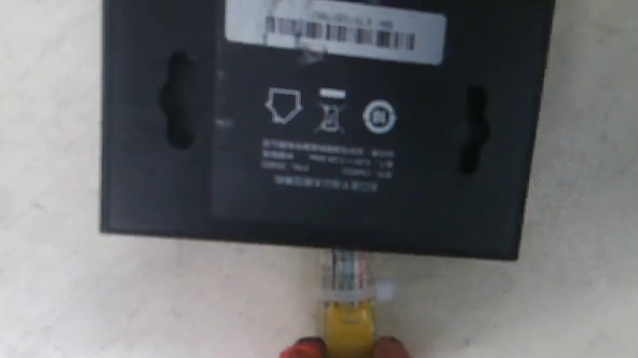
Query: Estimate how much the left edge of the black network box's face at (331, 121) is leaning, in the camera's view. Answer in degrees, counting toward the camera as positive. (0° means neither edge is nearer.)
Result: 6
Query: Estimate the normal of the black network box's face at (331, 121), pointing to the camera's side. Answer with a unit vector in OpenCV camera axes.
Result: (0.08, 0.09, -0.99)
